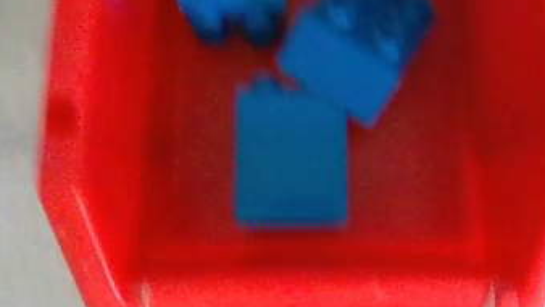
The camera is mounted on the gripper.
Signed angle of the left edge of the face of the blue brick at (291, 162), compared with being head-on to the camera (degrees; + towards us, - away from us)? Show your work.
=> Normal (right, down, forward): x=-0.06, y=-0.10, z=-0.99
Result: -2
